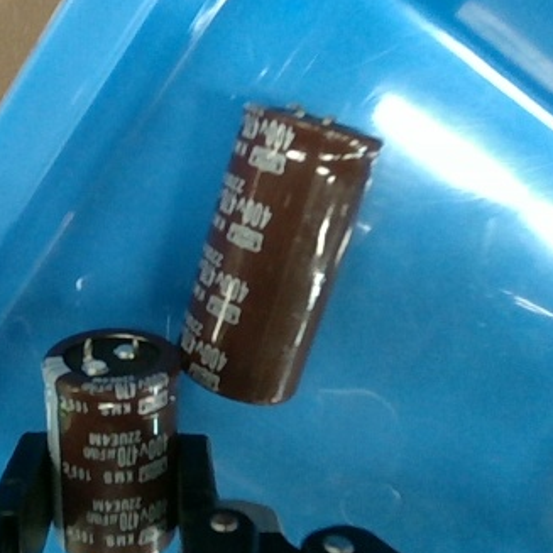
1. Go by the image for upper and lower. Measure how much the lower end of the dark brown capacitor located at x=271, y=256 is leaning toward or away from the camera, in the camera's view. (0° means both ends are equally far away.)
Away from the camera by 15 deg
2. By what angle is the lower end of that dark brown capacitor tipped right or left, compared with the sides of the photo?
Left by 18 deg
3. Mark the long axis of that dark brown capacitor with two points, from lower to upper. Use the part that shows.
x=225, y=396 and x=316, y=114
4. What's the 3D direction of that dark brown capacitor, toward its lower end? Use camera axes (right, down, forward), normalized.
(-0.30, 0.91, 0.27)
